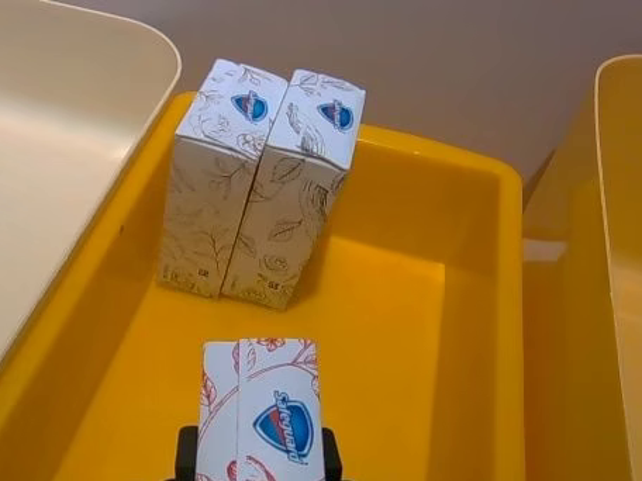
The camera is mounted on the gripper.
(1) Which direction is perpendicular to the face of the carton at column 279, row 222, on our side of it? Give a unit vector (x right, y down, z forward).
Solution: x=-0.12, y=0.68, z=-0.72
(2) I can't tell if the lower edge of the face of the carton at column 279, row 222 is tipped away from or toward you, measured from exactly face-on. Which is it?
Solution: away from me
